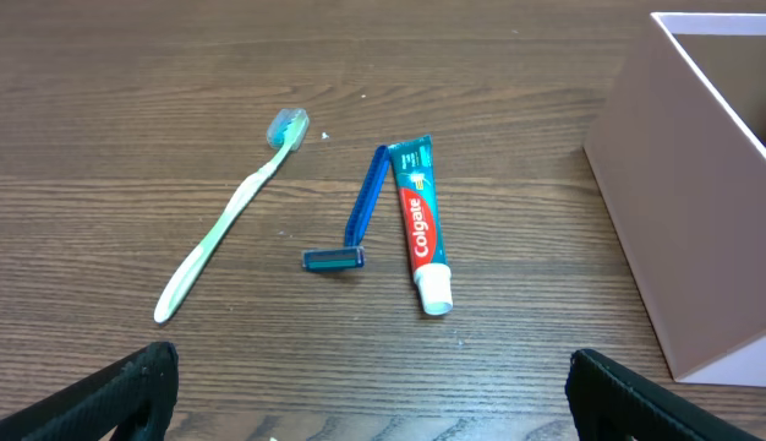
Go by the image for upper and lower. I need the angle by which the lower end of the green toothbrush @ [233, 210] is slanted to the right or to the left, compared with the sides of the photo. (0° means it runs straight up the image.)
36° to the left
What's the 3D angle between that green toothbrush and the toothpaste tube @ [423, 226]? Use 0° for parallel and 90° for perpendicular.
24°
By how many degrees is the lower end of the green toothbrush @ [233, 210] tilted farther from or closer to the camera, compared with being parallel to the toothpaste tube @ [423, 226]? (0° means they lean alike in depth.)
14° farther from the camera
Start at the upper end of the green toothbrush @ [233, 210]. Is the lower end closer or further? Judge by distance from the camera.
closer
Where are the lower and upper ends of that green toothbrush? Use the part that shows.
[153, 320] and [307, 111]
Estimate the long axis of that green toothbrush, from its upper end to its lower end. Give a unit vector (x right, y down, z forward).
x=-0.34, y=0.75, z=-0.56
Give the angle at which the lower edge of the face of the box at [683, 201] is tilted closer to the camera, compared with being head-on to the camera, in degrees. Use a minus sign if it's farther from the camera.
6
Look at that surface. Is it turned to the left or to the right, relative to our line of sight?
to the left
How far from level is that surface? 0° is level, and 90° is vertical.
90°
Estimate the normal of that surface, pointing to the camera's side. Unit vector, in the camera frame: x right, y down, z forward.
x=-1.00, y=-0.04, z=0.04
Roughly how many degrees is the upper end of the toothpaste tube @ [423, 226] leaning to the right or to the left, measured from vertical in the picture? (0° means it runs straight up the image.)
9° to the left
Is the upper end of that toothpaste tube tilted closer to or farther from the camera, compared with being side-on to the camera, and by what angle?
40° farther from the camera
